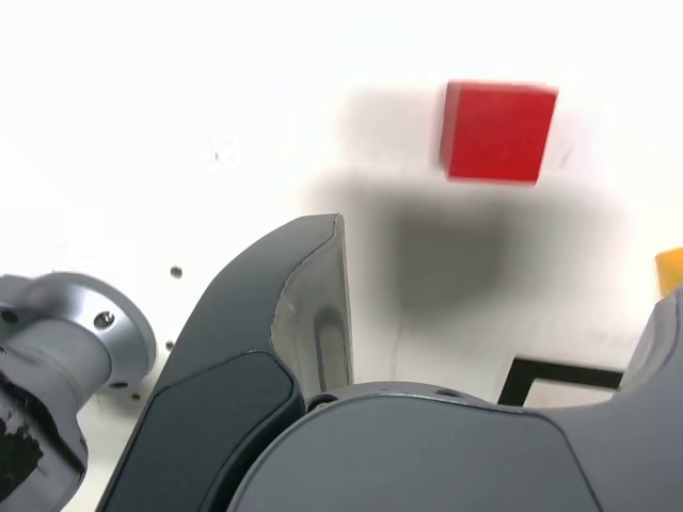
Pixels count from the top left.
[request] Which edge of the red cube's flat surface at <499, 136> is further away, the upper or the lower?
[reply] the lower edge
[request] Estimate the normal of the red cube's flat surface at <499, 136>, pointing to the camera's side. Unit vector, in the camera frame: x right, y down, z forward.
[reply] x=-0.11, y=0.42, z=-0.90
